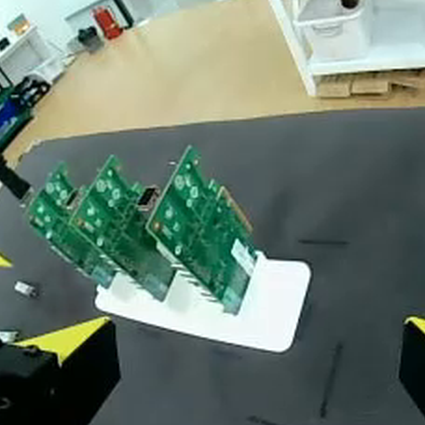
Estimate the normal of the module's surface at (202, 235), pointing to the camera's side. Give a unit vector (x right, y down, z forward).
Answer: (0.81, 0.03, -0.58)
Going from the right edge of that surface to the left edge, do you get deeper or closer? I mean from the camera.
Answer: Closer
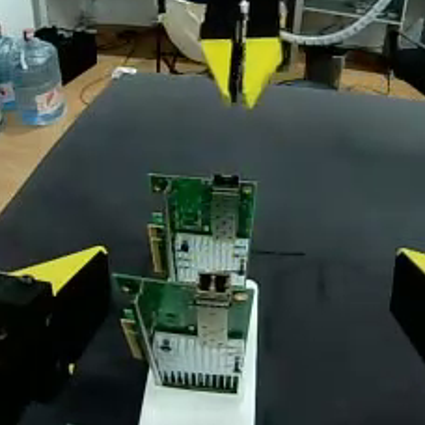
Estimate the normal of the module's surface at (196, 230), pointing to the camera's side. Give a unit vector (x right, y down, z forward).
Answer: (-0.14, 0.62, -0.77)
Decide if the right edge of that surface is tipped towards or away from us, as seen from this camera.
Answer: Towards us
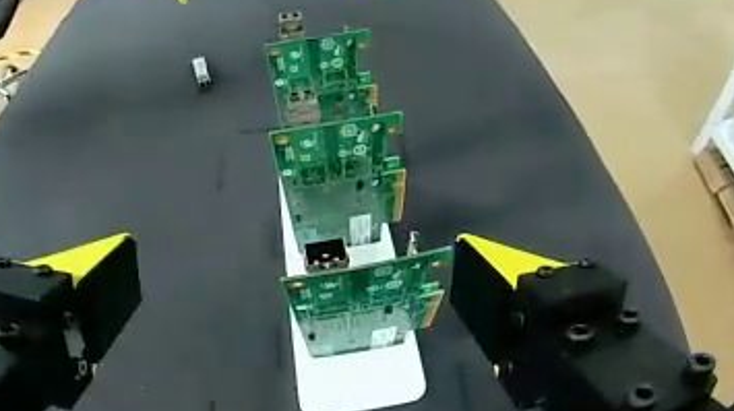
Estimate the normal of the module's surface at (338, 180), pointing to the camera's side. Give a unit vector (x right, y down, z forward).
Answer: (0.21, 0.81, -0.55)
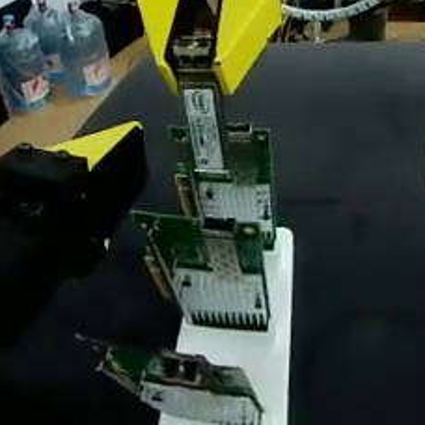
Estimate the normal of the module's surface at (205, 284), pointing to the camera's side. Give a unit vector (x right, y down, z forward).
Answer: (-0.18, 0.73, -0.66)
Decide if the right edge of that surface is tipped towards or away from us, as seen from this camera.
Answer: Towards us
